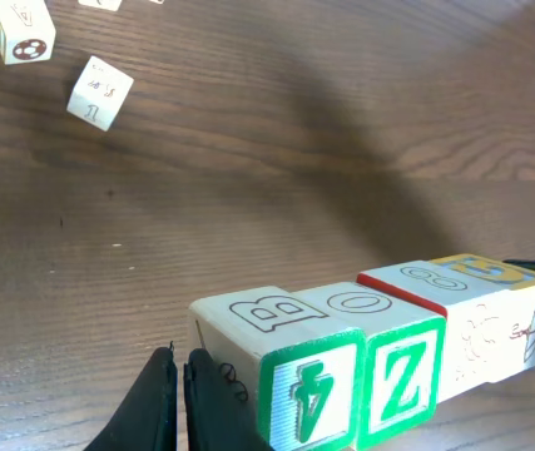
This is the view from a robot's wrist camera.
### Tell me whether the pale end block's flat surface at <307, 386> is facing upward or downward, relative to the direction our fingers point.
Up

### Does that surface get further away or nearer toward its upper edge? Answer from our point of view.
Nearer

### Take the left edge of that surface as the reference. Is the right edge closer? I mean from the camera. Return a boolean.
False

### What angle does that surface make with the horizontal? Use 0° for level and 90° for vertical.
21°

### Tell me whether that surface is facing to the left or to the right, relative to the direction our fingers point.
Right

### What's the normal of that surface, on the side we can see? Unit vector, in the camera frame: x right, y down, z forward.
[0.59, 0.14, -0.80]

